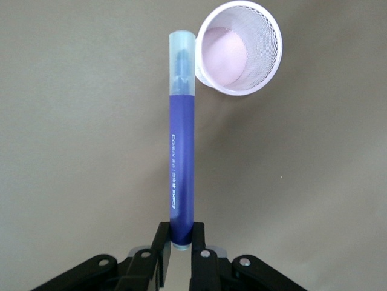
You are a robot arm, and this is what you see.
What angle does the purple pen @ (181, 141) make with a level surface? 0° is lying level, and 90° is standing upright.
13 degrees

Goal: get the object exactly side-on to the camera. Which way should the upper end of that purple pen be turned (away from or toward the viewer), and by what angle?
turn it away from the viewer by 2 degrees

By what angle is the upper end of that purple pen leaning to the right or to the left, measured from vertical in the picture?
to the left by 1 degree

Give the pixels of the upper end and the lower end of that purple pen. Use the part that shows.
(180, 30) and (183, 250)

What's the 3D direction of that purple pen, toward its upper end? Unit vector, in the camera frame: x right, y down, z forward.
(-0.01, -1.00, -0.04)

